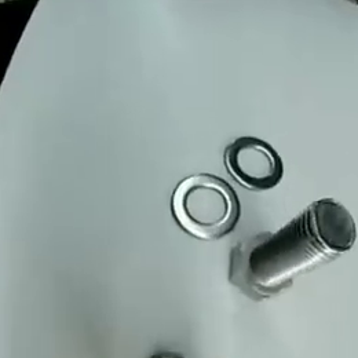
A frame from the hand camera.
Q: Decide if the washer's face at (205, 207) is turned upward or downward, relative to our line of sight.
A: Upward
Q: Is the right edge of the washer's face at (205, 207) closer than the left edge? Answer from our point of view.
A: Nope
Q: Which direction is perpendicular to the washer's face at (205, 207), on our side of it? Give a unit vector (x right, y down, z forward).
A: x=0.10, y=-0.48, z=-0.87
